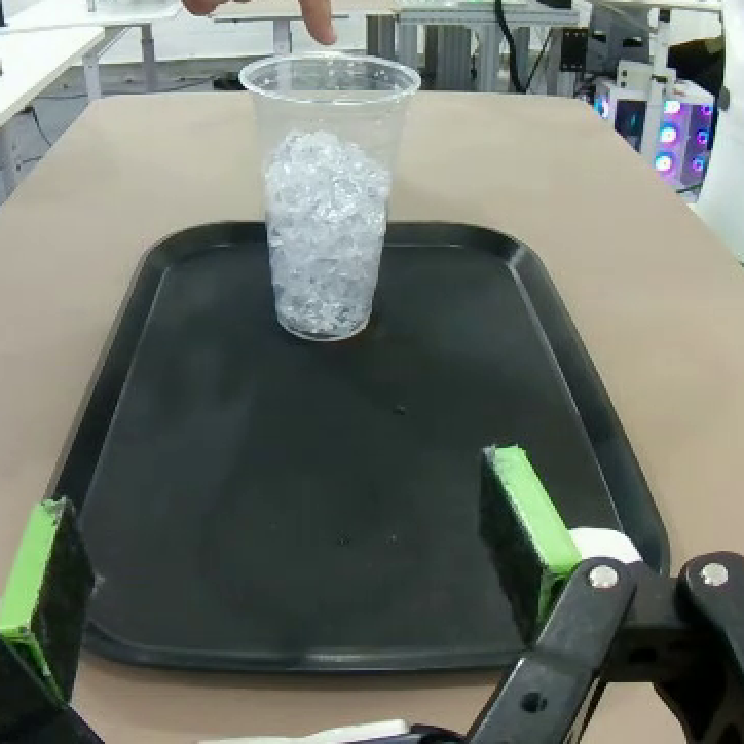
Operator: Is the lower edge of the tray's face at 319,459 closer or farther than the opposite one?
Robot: Closer.
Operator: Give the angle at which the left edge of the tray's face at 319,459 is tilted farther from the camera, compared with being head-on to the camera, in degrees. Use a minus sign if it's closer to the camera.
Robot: 0
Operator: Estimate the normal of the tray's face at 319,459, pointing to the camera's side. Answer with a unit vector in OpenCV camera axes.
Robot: [0.04, -0.78, -0.62]
